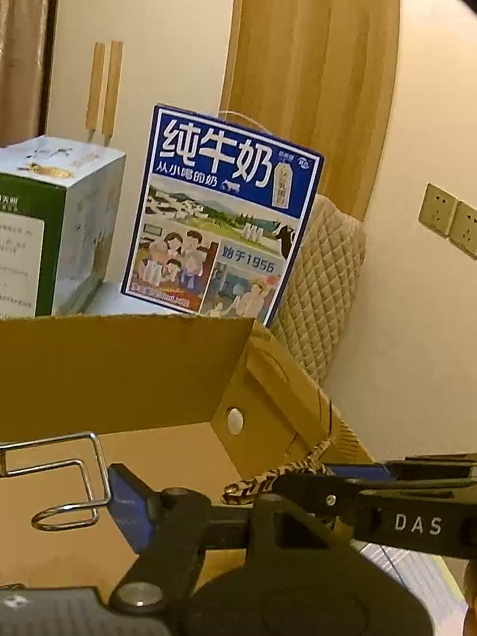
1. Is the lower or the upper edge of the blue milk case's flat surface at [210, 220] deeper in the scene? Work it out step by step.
Normal (right, down, forward): x=0.01, y=0.44, z=-0.90
Result: the lower edge
